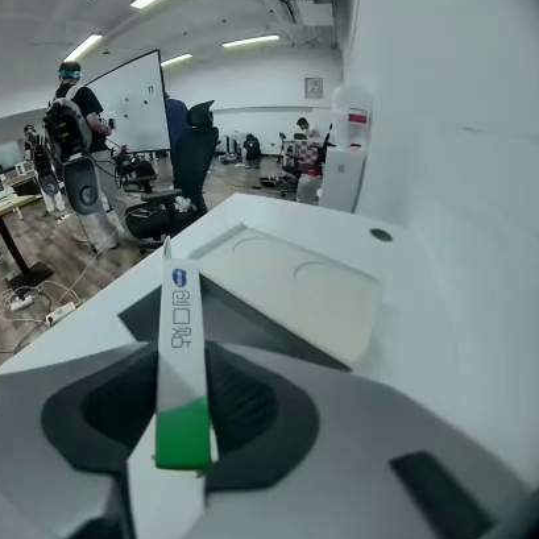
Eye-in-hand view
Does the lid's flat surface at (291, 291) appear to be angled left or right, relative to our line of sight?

Right.

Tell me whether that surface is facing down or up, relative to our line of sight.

Up.

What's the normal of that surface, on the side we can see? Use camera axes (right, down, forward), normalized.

(0.11, -0.75, -0.65)

